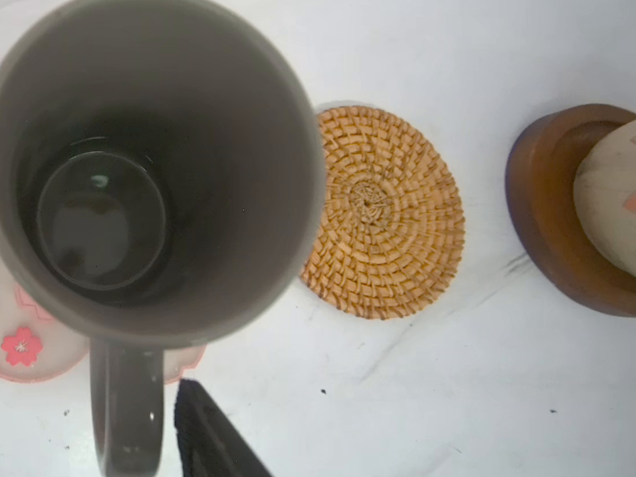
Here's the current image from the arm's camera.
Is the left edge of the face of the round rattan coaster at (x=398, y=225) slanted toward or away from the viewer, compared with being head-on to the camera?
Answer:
Toward.
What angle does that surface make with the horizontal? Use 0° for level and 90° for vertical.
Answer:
0 degrees.
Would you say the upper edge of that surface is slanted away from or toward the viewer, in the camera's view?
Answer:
Away.
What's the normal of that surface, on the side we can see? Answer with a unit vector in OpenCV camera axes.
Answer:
x=0.56, y=-0.09, z=-0.82
